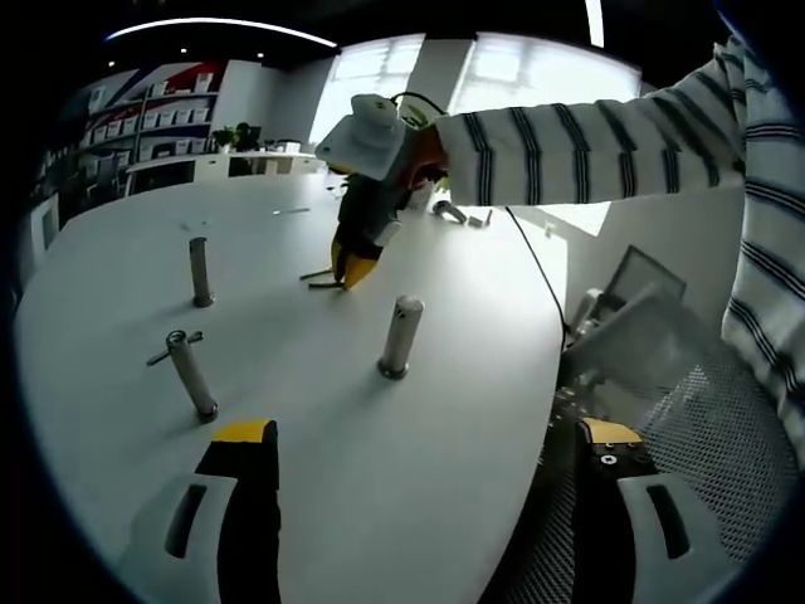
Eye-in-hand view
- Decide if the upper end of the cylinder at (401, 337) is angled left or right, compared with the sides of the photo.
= right
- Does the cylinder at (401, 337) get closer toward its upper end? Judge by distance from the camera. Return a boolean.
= true
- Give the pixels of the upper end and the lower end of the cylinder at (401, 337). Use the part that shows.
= (412, 296) and (389, 378)
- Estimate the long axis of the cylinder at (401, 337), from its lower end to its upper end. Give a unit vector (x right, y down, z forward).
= (0.22, -0.82, -0.53)
